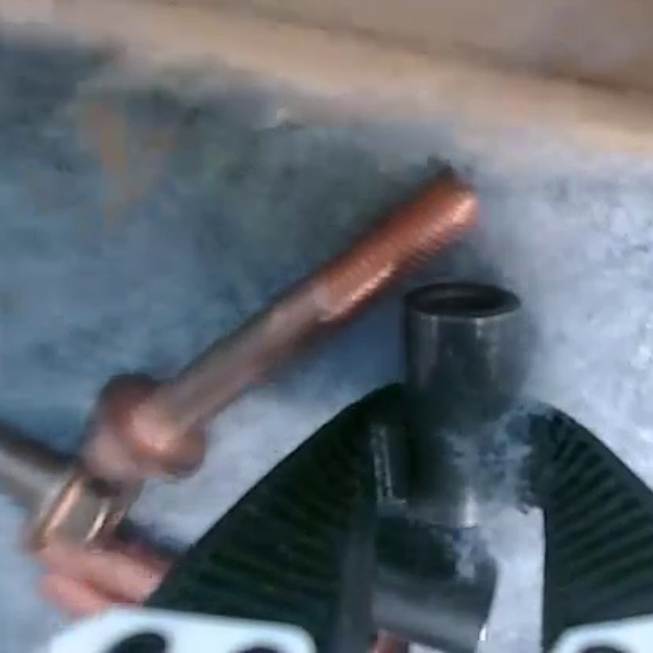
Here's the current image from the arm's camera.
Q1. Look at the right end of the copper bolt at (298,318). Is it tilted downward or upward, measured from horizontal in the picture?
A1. up

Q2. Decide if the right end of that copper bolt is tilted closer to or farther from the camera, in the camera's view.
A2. closer

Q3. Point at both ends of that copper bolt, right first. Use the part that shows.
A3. (471,189) and (94,471)

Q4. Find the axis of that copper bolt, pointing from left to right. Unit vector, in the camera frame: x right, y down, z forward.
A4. x=0.75, y=-0.57, z=-0.35

